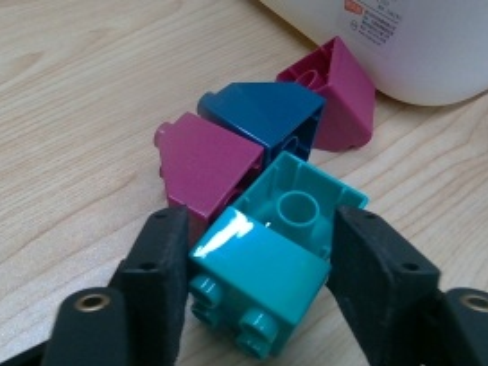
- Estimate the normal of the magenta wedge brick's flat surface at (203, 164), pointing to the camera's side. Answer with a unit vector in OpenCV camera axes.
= x=0.08, y=-0.61, z=-0.79
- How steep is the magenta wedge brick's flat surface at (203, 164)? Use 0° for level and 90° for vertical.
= 0°
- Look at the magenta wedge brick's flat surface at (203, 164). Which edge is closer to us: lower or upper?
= lower
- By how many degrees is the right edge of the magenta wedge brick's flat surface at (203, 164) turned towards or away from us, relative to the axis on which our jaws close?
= away by 2°
